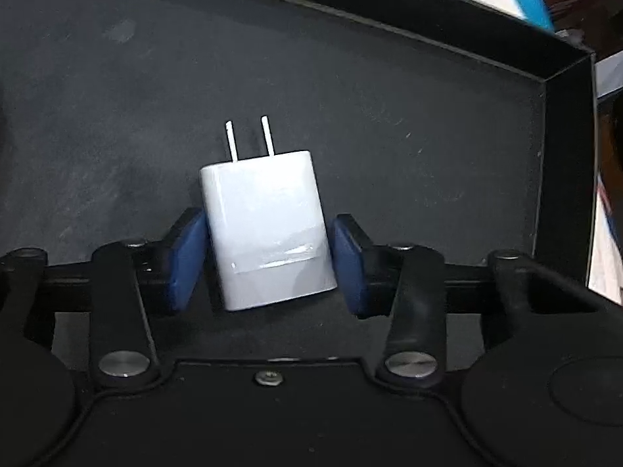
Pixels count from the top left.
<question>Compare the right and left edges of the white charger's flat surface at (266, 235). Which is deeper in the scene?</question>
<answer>right</answer>
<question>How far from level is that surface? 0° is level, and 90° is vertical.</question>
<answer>4°</answer>
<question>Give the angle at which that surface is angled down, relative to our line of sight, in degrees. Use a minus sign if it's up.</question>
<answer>0</answer>
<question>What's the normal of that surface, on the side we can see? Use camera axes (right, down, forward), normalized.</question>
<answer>(0.23, 0.00, -0.97)</answer>
